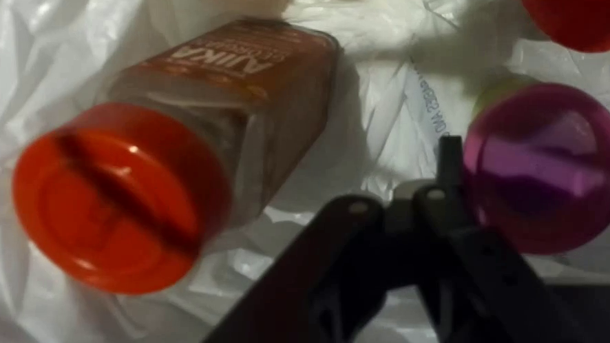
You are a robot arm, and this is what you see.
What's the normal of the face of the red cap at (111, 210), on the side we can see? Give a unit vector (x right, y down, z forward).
[-0.28, 0.44, -0.85]

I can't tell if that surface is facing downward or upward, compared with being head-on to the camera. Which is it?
downward

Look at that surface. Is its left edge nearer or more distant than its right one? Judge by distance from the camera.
more distant

